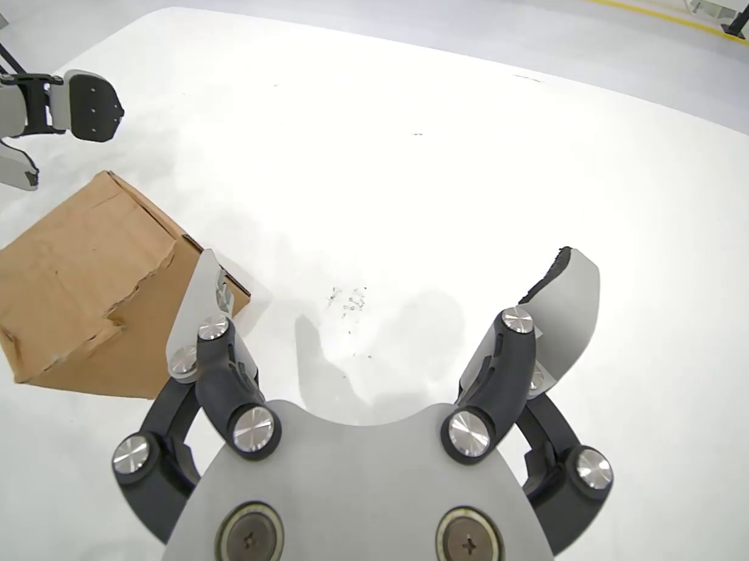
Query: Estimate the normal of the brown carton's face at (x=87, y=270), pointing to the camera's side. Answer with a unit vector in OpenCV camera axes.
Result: [-0.04, -0.36, -0.93]
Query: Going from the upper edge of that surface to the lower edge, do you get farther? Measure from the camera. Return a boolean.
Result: False
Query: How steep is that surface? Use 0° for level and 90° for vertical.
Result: 2°.
